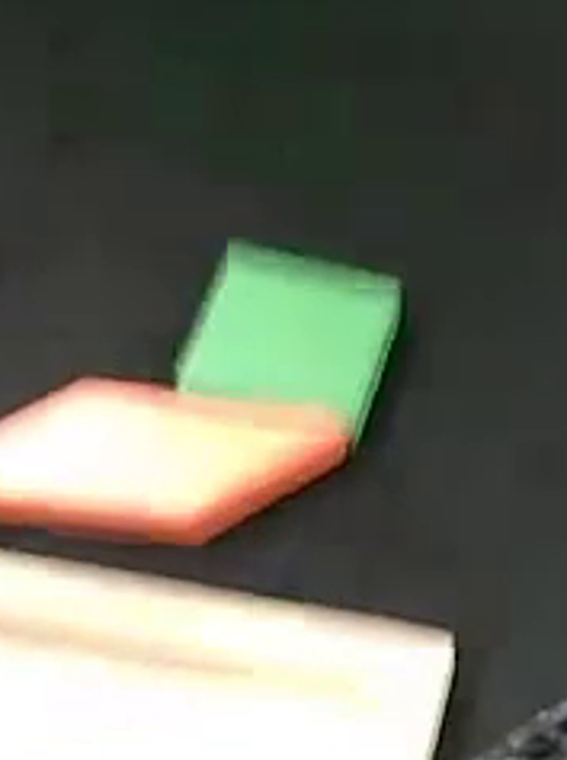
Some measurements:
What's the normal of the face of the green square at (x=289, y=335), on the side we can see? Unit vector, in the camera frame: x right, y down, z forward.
(-0.12, -0.54, -0.83)
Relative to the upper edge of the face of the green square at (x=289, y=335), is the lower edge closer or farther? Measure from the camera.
Closer
